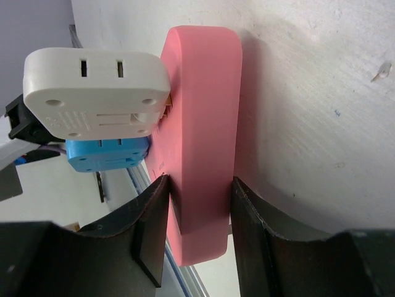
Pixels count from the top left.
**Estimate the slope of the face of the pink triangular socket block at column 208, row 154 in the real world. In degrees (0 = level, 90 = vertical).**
73 deg.

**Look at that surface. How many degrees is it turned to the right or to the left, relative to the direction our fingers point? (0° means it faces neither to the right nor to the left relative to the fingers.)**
To the right by 18 deg.

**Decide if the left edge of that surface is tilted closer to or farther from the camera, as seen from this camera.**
Closer to the camera.

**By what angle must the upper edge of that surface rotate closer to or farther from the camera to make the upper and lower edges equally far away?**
Turn it farther from the camera by 23 deg.

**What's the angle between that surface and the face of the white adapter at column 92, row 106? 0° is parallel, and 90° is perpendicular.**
51 deg.

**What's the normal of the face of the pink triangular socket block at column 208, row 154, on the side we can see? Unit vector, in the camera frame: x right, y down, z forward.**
x=0.26, y=0.35, z=-0.90

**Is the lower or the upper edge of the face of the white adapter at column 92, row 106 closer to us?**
The upper edge.

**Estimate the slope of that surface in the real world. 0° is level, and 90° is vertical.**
77 deg.

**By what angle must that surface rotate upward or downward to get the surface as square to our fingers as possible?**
Turn it upward by 24 deg.

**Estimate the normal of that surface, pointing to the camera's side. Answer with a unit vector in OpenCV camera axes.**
x=0.16, y=0.94, z=-0.29

